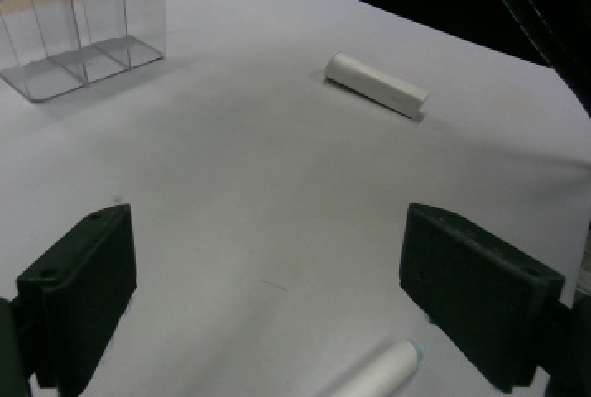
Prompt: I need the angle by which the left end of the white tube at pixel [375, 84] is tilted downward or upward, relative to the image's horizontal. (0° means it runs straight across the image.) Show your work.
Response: Ends: left [328, 63]; right [423, 105]
Result: 24° up

